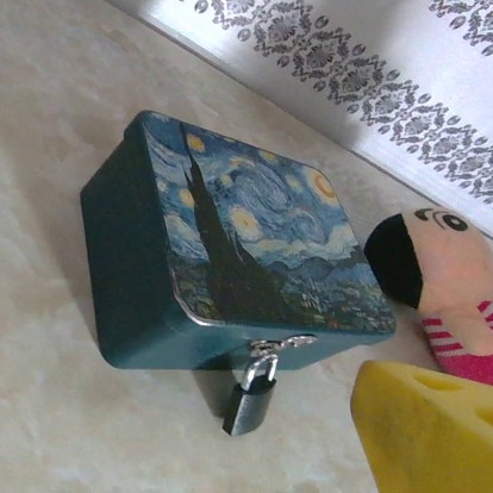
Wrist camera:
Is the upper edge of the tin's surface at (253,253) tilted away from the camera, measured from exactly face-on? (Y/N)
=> Y
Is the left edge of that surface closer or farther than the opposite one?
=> Closer.
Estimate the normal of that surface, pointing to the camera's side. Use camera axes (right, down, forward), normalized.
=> [0.68, -0.48, -0.56]
